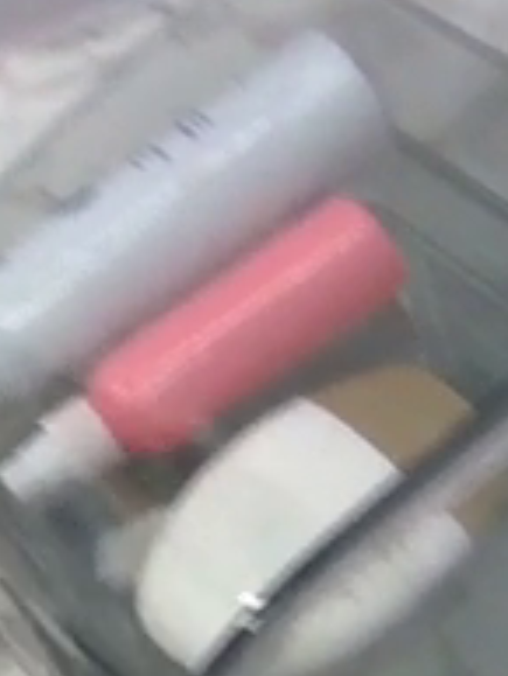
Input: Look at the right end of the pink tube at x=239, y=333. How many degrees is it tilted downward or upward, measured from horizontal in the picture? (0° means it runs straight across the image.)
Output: 35 degrees up
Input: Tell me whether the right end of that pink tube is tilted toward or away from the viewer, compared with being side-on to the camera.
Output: Away
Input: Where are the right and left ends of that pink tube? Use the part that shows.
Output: x=386, y=232 and x=105, y=426
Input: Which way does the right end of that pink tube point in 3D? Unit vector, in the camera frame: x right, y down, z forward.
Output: (0.81, -0.56, 0.17)
